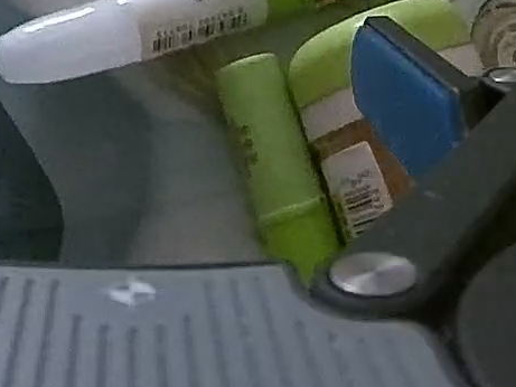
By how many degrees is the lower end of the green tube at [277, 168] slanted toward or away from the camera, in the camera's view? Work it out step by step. Ends: lower [311, 278]; upper [243, 58]
Axis, upper to lower (right, down, forward): x=0.29, y=0.96, z=-0.01
Result: 2° toward.
